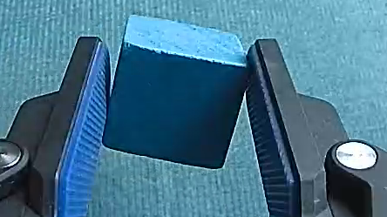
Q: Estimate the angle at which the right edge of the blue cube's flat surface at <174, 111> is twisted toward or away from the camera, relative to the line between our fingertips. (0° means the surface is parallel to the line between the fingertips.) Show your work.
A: Normal (right, down, forward): [-0.02, 0.52, -0.85]
Line between the fingertips: [1.00, -0.01, 0.05]
Result: toward by 4°
